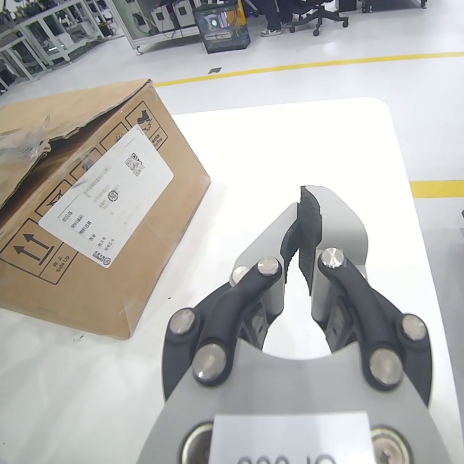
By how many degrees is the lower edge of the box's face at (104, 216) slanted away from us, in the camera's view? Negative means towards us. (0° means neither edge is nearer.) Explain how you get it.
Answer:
Normal (right, down, forward): (0.86, 0.11, -0.50)
Result: 6
